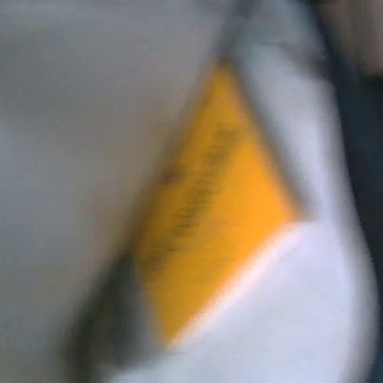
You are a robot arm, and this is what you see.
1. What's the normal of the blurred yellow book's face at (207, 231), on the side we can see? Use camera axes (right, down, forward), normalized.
[-0.63, -0.06, -0.77]
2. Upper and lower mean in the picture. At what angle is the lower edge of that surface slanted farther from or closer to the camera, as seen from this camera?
0°
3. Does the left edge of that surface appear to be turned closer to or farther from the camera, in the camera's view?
farther from the camera
